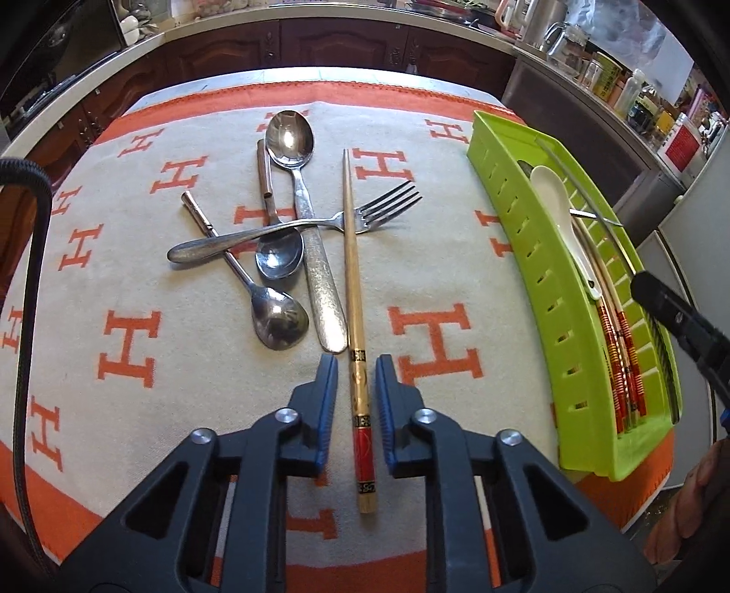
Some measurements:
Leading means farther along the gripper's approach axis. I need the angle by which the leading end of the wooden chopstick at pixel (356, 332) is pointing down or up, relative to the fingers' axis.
45° up
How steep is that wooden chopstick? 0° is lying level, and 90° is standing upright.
1°
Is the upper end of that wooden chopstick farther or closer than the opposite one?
farther
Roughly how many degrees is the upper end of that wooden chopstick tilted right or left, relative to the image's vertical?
3° left
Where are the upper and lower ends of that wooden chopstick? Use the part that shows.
(345, 149) and (367, 513)
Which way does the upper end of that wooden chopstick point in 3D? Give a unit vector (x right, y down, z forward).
x=-0.07, y=-0.89, z=0.45
